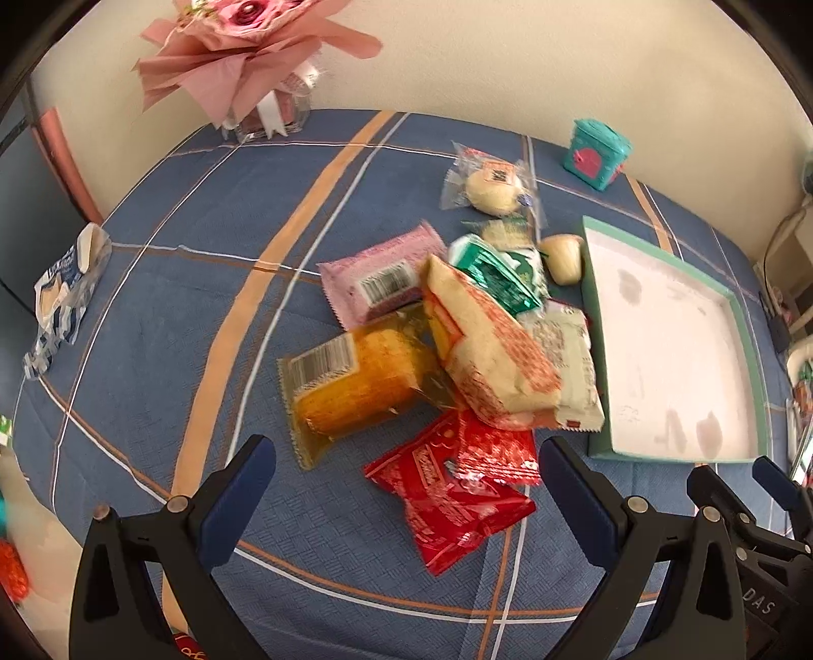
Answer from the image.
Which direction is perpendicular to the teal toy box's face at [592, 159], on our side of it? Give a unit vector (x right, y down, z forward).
x=-0.69, y=0.64, z=-0.33

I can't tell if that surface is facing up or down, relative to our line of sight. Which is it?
down

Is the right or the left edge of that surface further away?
left

